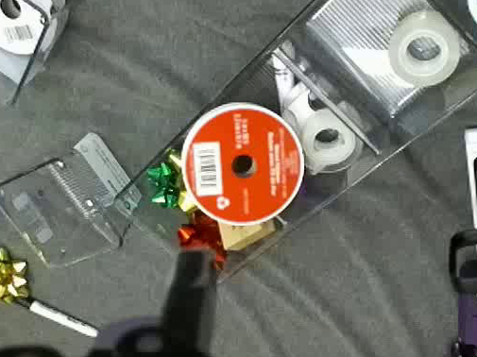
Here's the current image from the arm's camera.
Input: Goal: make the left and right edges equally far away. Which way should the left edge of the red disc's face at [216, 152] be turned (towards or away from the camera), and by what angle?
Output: Turn it 4° away from the camera.
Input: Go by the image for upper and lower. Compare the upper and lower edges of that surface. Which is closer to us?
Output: Upper.
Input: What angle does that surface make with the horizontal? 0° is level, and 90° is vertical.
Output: 30°.
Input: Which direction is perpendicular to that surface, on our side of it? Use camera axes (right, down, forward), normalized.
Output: (0.10, 0.23, -0.97)
